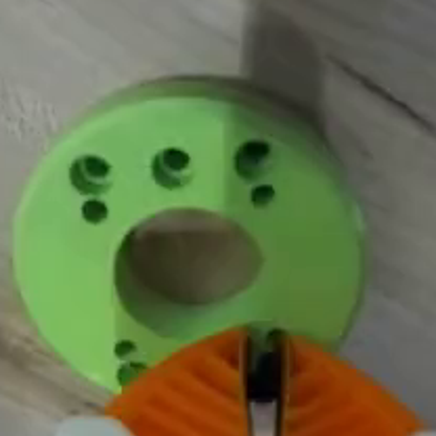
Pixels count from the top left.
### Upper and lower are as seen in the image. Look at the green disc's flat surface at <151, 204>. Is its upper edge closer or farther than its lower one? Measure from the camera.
closer

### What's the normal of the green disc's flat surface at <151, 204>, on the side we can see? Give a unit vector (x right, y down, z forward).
[-0.06, 0.39, -0.92]

